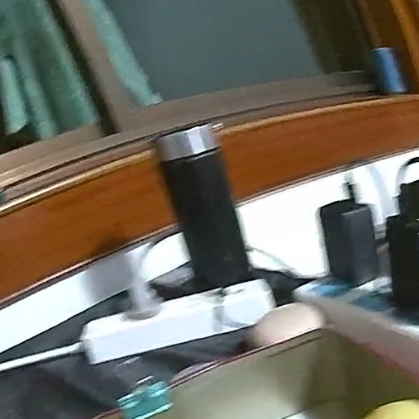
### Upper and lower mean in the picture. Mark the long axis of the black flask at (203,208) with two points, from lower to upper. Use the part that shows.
(224,287) and (179,130)

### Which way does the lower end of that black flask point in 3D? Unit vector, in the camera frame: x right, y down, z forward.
[0.24, 0.96, 0.15]

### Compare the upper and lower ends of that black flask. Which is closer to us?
the upper end

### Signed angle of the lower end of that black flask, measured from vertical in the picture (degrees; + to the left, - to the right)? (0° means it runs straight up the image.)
-16

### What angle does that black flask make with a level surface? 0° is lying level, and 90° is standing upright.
88 degrees

